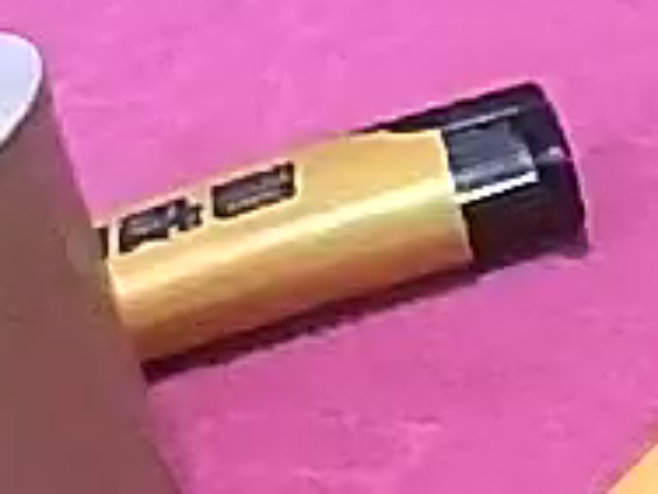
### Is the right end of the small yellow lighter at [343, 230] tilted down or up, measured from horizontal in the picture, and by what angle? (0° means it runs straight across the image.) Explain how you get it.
Ends: right [572, 158]; left [117, 310]
Result: 18° up

